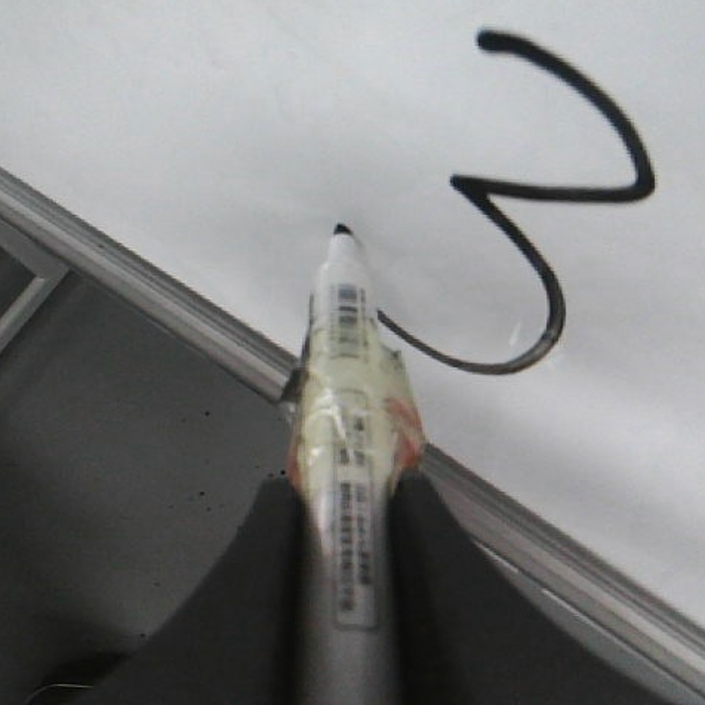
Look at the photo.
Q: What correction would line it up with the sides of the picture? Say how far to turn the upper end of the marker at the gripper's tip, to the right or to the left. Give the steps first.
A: Ends: upper column 345, row 225; lower column 352, row 704
Result: Turn it 1° right.
